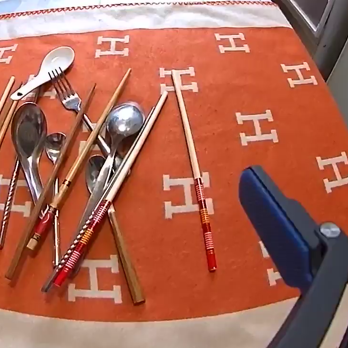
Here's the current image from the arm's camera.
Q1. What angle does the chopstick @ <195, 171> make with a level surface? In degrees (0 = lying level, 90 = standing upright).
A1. 0°.

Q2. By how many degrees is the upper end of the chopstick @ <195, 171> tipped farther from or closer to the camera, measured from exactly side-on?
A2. Farther from the camera by 28°.

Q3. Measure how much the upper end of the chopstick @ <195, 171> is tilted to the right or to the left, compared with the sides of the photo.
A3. To the left by 11°.

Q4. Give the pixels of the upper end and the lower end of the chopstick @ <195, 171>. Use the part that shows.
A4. <173, 70> and <213, 271>

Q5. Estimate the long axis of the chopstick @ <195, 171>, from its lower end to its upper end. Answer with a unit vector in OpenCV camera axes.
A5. x=-0.15, y=-0.90, z=0.41

